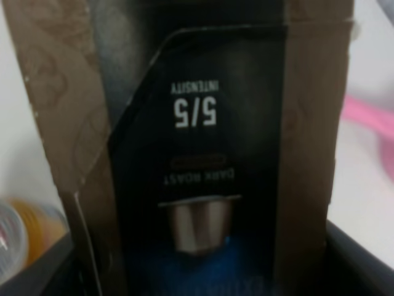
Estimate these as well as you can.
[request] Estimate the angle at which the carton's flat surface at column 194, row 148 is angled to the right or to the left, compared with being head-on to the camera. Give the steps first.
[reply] Normal (right, down, forward): [0.11, 0.32, -0.94]
Result: 6° to the right
